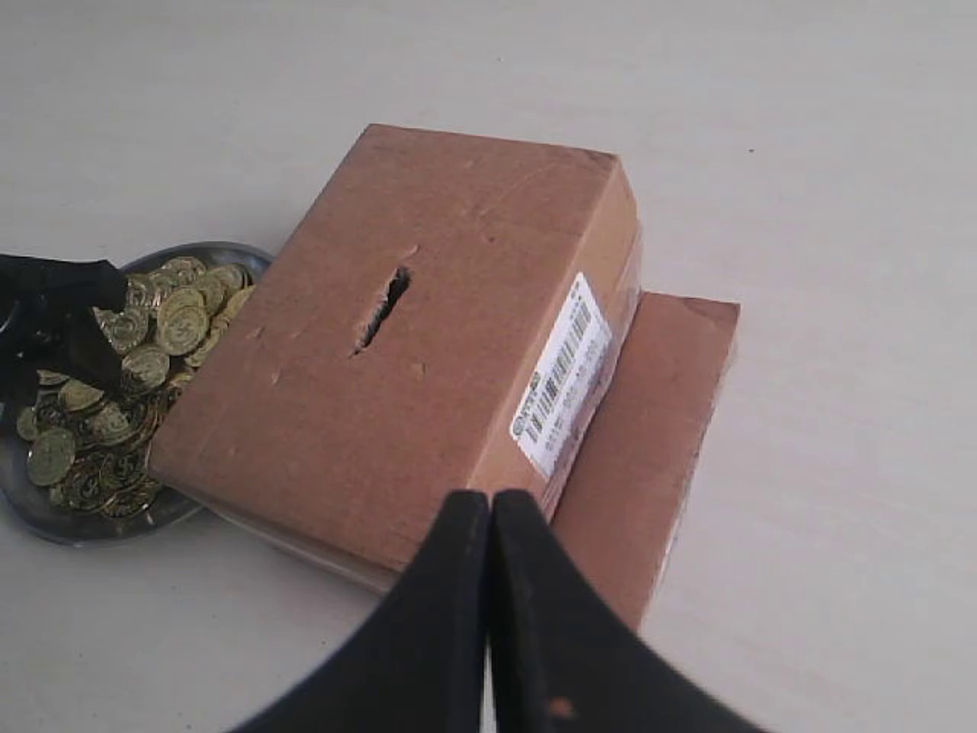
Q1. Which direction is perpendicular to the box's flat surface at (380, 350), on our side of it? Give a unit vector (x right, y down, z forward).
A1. x=-0.24, y=-0.50, z=-0.83

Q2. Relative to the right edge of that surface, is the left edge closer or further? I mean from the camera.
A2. Further

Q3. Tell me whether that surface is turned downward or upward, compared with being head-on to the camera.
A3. Up

